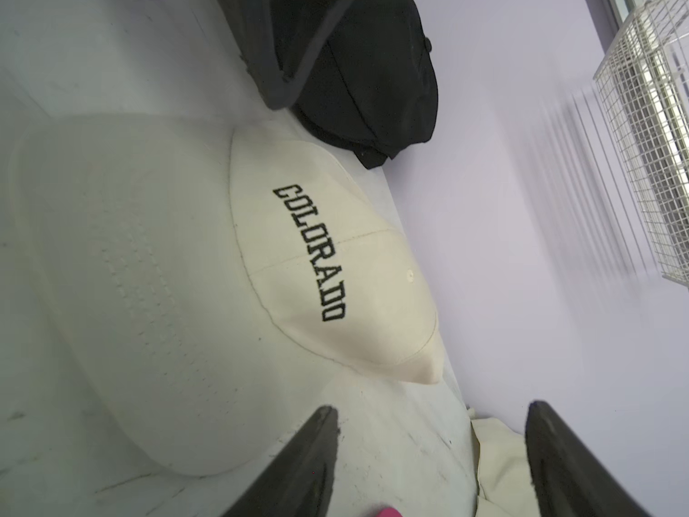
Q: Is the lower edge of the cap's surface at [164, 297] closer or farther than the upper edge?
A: closer
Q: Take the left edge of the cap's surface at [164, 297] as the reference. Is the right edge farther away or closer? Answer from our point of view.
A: farther away
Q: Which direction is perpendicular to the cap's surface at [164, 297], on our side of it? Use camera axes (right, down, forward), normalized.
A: (0.79, -0.32, -0.52)
